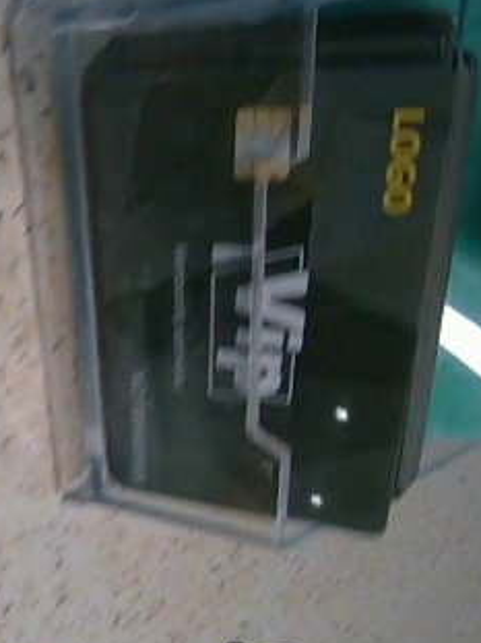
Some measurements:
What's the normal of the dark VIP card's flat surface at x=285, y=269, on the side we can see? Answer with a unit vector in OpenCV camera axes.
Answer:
[-0.22, 0.37, -0.90]
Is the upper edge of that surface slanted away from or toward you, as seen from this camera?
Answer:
Toward.
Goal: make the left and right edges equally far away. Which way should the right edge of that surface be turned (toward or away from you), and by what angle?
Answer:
Turn it 10 degrees away from me.
